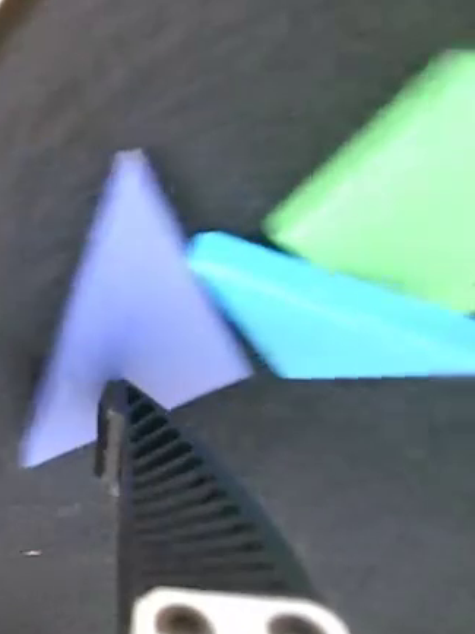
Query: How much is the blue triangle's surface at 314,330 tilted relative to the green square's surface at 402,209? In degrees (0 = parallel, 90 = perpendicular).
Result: 24°
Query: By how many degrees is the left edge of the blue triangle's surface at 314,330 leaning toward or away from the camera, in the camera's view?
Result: Away by 5°
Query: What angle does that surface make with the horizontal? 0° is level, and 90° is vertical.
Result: 26°
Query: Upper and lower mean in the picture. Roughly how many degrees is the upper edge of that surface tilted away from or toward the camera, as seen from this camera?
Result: Toward by 49°
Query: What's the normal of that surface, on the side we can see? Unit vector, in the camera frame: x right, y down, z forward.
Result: [-0.12, 0.74, -0.66]
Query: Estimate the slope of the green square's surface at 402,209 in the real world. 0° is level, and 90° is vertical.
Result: 3°
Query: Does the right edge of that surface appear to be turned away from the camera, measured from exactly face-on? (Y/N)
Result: Y
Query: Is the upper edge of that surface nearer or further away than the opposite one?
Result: Nearer
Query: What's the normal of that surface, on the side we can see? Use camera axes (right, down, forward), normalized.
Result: [0.20, 0.53, -0.82]
